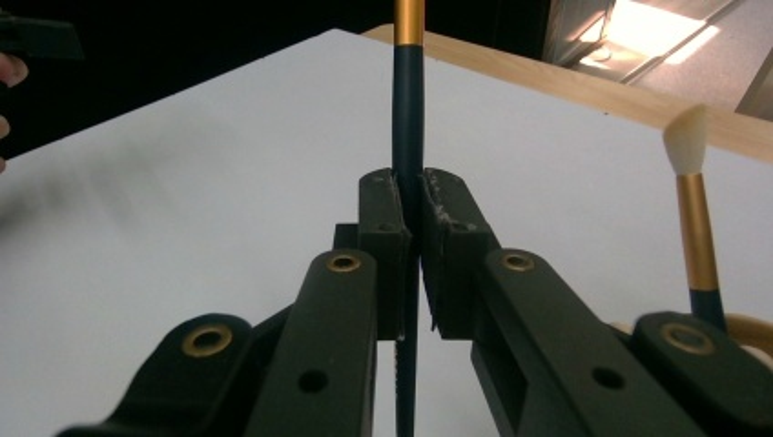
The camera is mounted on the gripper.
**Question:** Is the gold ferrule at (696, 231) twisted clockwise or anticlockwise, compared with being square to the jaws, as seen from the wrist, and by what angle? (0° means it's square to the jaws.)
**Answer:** anticlockwise by 10°

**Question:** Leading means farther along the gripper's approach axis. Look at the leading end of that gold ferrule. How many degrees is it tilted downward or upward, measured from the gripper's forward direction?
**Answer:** up by 72°

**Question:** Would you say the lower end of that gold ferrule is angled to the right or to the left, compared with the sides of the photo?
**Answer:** right

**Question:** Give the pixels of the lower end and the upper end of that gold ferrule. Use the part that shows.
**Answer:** (705, 290) and (687, 174)

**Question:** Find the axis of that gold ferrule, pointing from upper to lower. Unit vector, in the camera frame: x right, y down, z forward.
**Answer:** [0.16, 0.99, 0.01]

